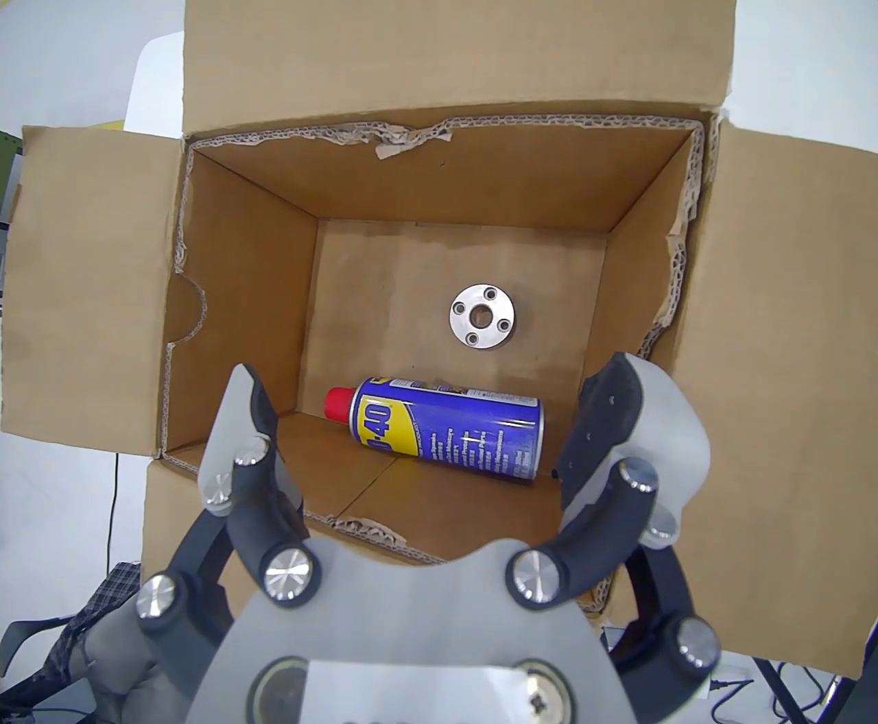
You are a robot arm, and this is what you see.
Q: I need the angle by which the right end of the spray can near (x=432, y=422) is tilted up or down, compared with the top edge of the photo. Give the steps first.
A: Ends: right (x=542, y=443); left (x=324, y=402)
Result: 11° down.
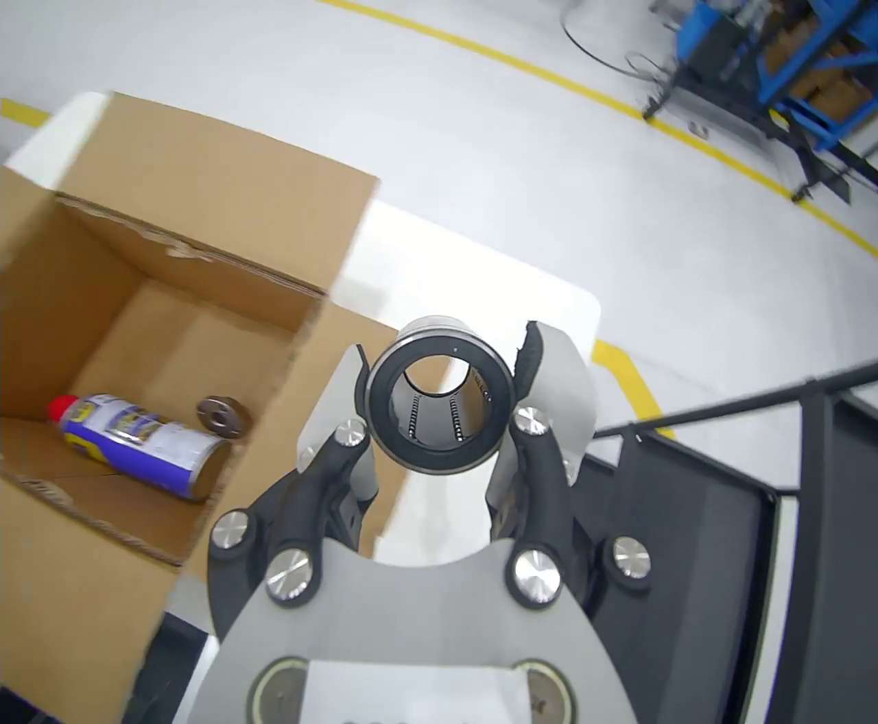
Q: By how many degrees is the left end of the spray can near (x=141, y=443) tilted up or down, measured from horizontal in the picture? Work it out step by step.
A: Ends: left (x=52, y=401); right (x=220, y=476)
Result: 24° up.
